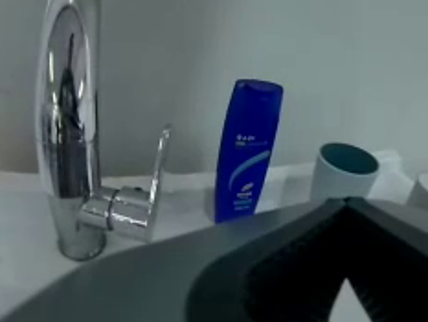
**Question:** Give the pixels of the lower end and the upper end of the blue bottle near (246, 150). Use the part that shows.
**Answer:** (230, 224) and (262, 81)

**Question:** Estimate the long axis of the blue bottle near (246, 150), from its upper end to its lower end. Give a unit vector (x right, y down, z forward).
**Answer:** [-0.15, 0.85, 0.51]

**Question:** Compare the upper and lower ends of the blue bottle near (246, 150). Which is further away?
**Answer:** Lower.

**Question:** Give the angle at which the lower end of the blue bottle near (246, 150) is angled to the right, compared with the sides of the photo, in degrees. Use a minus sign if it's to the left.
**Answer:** -13

